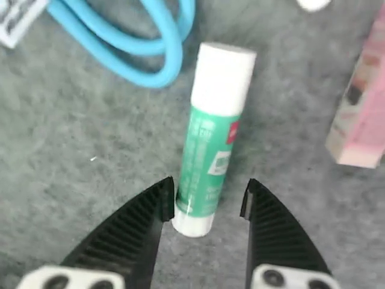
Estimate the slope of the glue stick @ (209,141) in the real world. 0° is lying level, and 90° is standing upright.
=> 2 deg
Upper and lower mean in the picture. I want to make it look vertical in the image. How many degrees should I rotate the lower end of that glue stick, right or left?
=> turn it 12 deg right
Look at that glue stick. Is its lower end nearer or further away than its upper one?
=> further away
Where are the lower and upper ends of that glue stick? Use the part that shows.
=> (189,236) and (229,45)
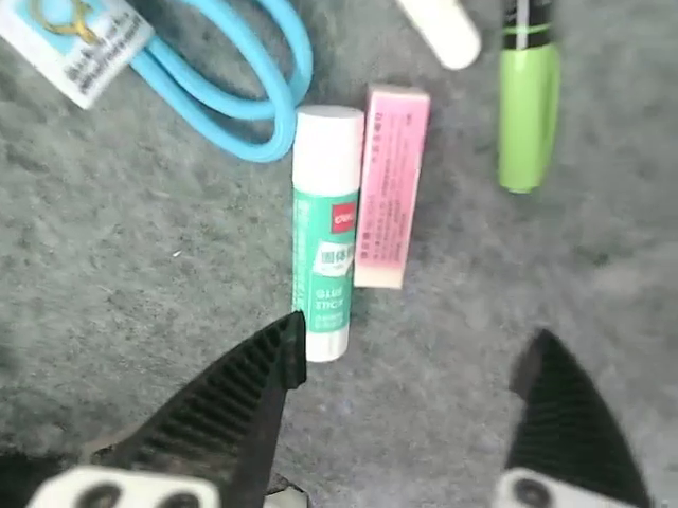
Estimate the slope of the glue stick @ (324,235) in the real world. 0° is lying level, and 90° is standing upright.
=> 4 deg
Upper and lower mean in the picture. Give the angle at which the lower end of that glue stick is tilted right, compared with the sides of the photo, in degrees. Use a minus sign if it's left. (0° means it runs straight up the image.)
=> -2
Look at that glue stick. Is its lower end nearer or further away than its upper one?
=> further away
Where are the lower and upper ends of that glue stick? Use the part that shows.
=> (319,362) and (328,105)
